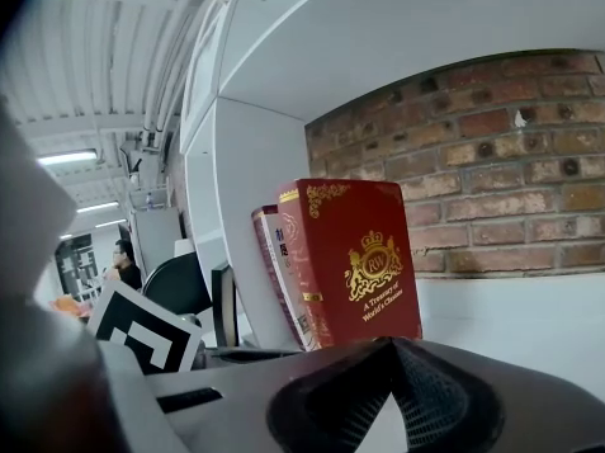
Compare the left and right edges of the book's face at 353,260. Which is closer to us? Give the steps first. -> Normal (right, down, forward): [0.32, -0.09, -0.94]
Result: Left
